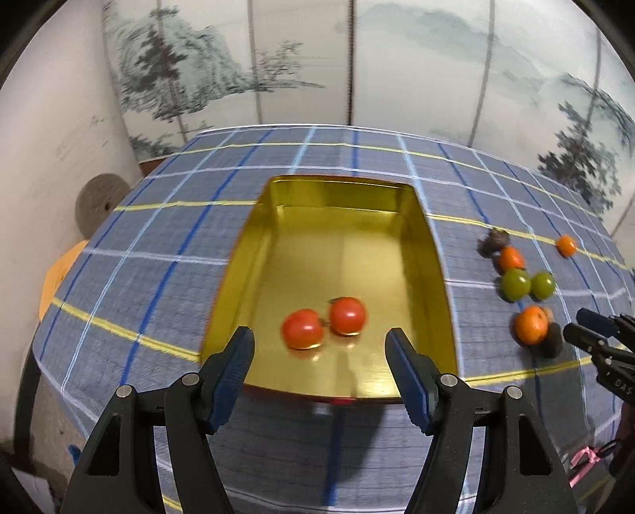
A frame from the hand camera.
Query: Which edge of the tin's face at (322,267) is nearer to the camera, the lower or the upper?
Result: The lower edge.
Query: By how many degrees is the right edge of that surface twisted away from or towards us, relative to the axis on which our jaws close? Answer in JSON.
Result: {"direction": "towards", "degrees": 1}
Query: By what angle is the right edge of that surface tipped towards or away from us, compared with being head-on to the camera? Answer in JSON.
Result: {"direction": "away", "degrees": 1}
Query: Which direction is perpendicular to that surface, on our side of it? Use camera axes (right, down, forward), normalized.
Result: [-0.01, -0.66, -0.76]
